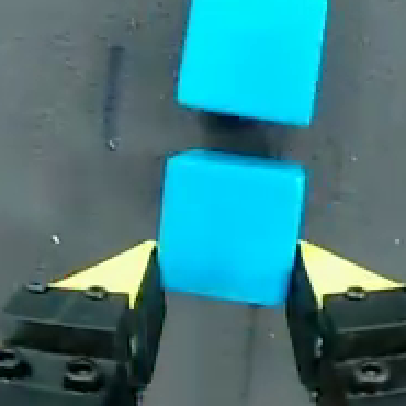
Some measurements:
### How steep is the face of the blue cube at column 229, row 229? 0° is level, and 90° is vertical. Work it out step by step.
Normal (right, down, forward): x=-0.13, y=0.15, z=-0.98
Up: x=-0.15, y=0.21, z=-0.97
Result: 4°.

